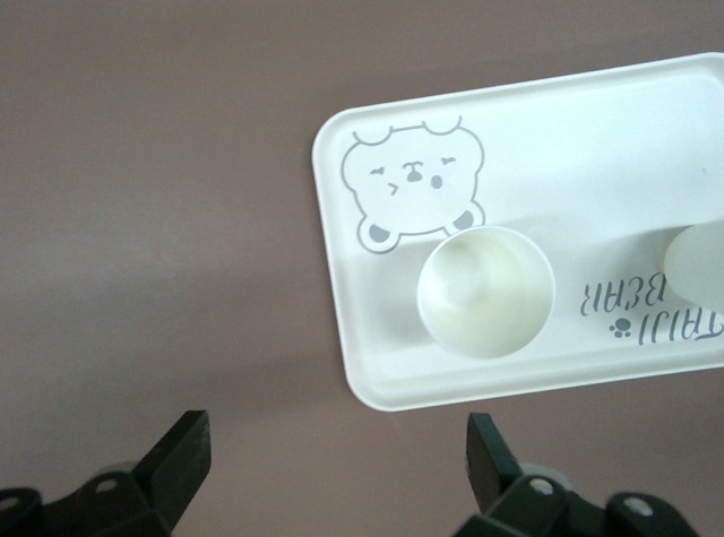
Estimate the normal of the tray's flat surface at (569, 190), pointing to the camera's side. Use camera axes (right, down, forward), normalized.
[-0.03, 0.10, -0.99]
